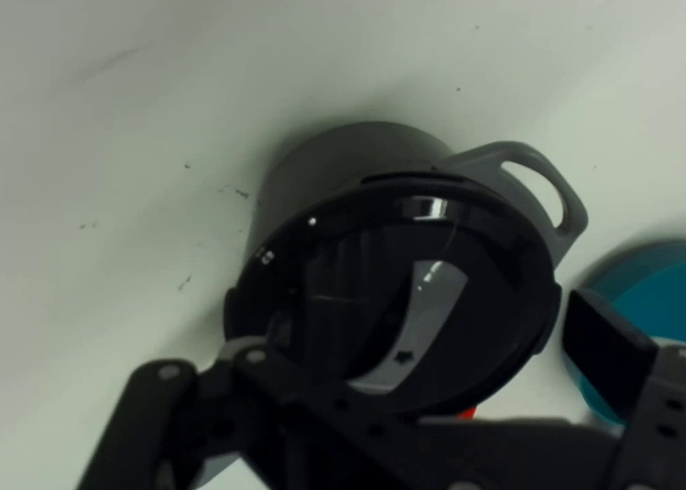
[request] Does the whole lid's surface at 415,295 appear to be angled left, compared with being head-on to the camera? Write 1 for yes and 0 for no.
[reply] 0
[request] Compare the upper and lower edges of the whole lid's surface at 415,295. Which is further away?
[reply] Lower.
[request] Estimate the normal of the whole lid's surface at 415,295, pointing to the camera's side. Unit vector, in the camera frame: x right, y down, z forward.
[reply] [0.12, 0.45, -0.89]
